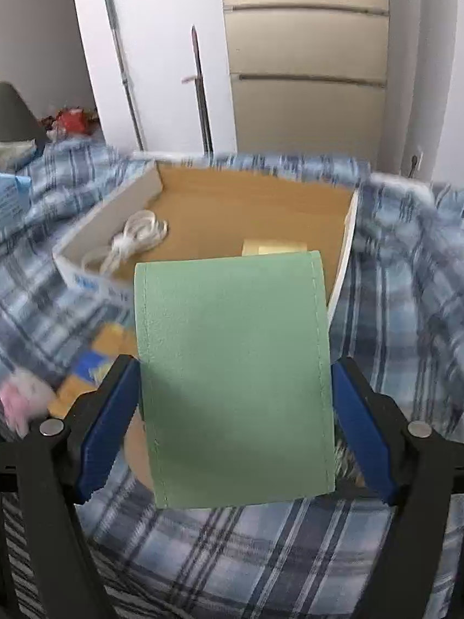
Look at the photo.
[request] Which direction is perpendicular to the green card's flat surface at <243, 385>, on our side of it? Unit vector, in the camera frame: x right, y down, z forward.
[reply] x=0.02, y=-0.12, z=-0.99
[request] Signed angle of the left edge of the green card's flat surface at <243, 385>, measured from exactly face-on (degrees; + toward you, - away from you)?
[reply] 3
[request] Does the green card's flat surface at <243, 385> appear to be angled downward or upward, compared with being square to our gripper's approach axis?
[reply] upward
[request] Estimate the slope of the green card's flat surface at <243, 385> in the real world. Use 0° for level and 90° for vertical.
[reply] 32°
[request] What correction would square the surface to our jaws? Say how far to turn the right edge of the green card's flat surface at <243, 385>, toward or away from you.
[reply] turn it toward me by 1°
